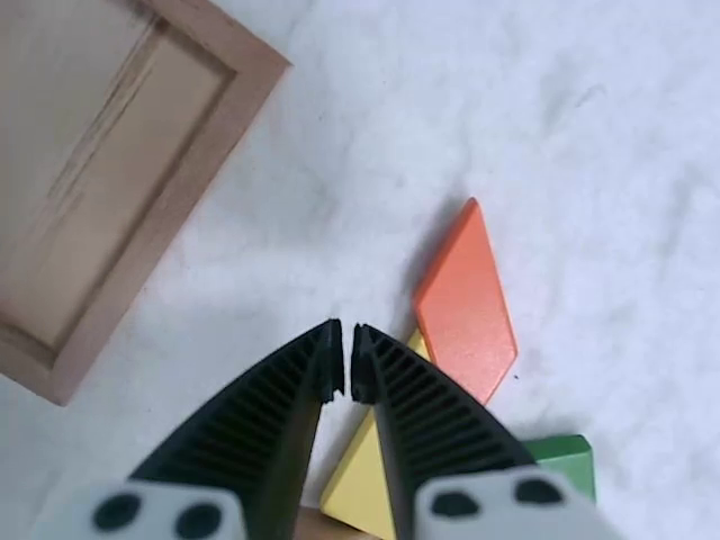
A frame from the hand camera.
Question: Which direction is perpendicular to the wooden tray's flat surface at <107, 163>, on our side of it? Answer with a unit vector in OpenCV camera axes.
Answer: x=0.00, y=0.25, z=-0.97

